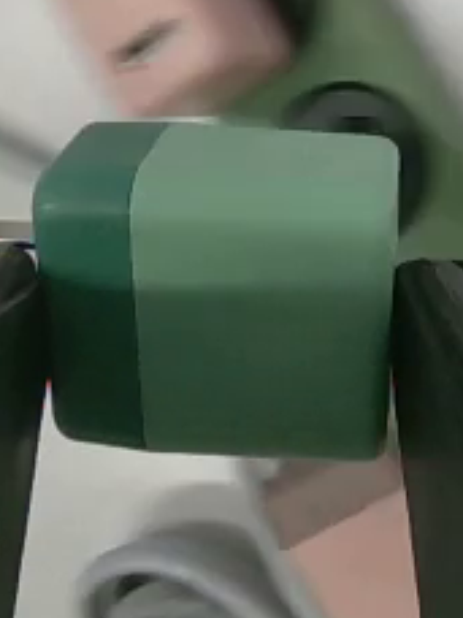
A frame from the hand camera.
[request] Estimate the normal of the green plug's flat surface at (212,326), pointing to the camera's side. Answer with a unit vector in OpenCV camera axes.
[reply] [-0.13, 0.41, -0.90]
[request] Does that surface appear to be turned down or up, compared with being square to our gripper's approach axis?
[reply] Up
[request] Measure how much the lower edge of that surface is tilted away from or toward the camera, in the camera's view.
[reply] Away by 25°
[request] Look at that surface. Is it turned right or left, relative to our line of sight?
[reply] Left
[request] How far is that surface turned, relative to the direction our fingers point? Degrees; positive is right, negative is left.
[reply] -8
